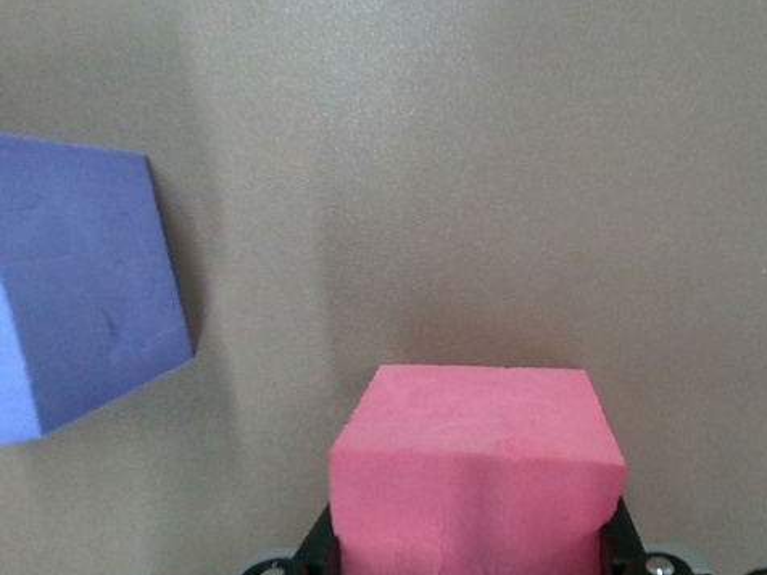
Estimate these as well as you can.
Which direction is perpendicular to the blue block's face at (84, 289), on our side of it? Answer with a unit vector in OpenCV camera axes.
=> x=0.96, y=-0.17, z=-0.22
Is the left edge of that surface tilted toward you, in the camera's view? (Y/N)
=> Y
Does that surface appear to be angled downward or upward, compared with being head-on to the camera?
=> Upward.
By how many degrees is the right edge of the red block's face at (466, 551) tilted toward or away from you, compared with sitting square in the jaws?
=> 2° away from me.
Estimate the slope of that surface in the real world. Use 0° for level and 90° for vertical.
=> 1°.
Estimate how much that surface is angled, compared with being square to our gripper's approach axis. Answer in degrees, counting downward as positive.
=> 1
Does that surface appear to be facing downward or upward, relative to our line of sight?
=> Downward.
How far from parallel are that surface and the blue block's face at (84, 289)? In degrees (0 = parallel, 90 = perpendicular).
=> 88°.
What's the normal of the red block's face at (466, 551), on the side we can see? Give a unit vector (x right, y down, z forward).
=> x=-0.16, y=0.14, z=-0.98
